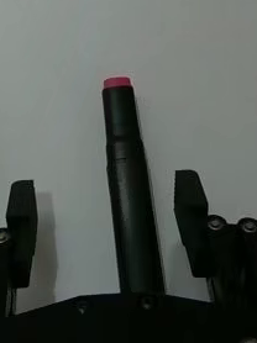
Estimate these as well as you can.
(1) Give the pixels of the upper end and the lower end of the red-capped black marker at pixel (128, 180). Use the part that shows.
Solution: (116, 77) and (142, 295)
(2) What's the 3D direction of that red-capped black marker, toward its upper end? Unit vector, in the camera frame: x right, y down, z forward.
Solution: [-0.11, -0.95, 0.28]
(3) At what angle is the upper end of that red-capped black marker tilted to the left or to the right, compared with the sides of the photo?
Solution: to the left by 7°
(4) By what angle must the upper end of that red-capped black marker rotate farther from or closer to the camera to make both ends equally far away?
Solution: turn it closer to the camera by 16°
